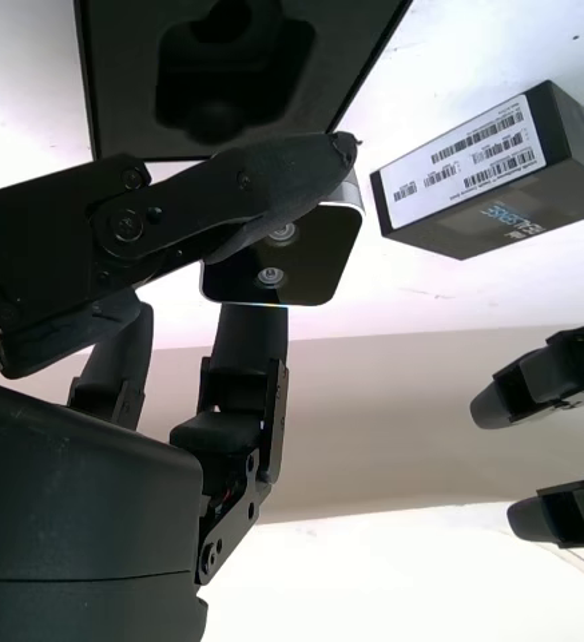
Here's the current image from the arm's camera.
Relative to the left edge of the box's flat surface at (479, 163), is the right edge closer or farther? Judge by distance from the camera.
Closer.
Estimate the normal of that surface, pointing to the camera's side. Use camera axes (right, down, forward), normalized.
(-0.67, -0.05, -0.75)
